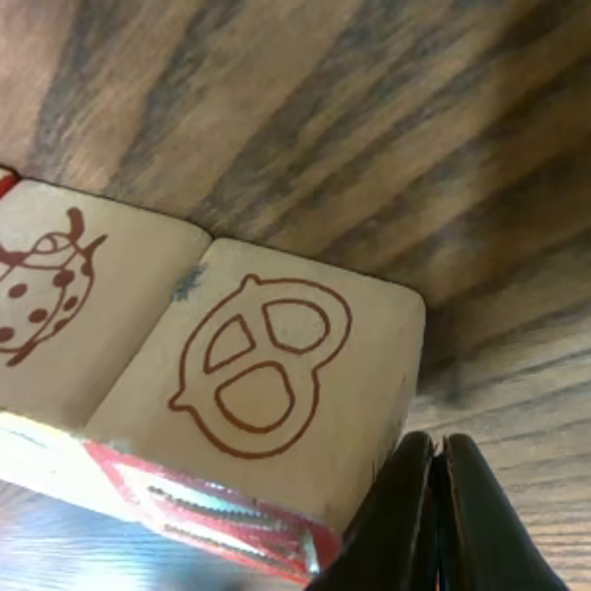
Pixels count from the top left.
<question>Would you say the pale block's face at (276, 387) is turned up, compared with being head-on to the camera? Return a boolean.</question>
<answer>True</answer>
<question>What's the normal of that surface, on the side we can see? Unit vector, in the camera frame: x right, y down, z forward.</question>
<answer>[-0.07, -0.55, -0.83]</answer>
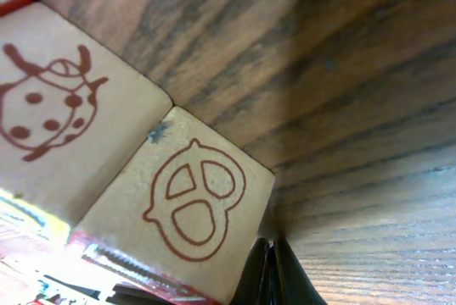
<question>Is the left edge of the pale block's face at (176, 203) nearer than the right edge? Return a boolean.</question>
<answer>True</answer>
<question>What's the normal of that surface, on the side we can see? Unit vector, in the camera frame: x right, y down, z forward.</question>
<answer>[0.48, -0.33, -0.81]</answer>
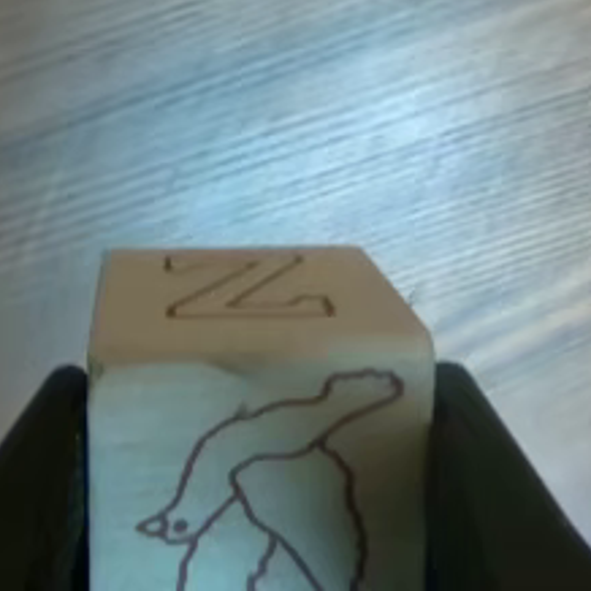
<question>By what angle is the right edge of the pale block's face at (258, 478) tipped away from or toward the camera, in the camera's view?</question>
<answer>Away by 5 deg</answer>
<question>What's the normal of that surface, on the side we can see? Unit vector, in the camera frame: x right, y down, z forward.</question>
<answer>[0.11, 0.35, -0.93]</answer>
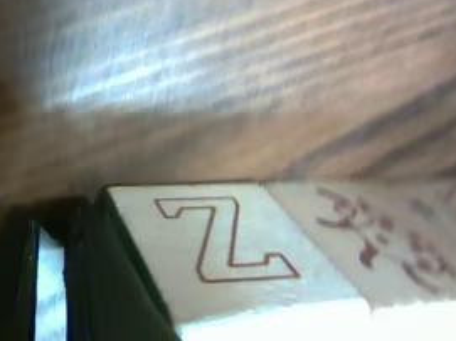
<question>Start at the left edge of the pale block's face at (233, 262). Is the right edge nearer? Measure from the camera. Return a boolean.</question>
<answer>False</answer>
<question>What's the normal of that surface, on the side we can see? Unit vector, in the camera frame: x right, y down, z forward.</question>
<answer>[0.26, -0.82, -0.51]</answer>
